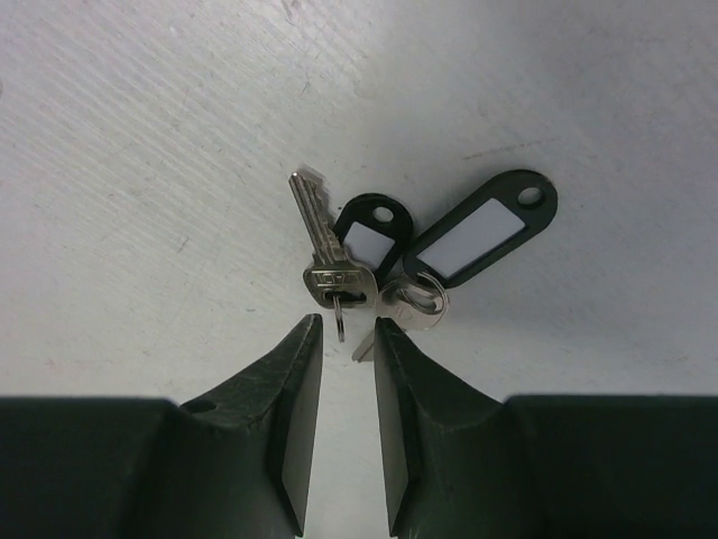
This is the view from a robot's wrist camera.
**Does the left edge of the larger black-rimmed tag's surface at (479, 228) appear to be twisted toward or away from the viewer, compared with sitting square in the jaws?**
Away.

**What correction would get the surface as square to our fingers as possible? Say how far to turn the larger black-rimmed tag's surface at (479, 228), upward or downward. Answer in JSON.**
{"turn": "down", "degrees": 6}

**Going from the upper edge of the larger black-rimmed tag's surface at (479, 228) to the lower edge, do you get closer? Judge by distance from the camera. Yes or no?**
No.

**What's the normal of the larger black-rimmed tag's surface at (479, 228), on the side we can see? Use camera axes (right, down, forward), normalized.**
[-0.15, 0.68, -0.72]

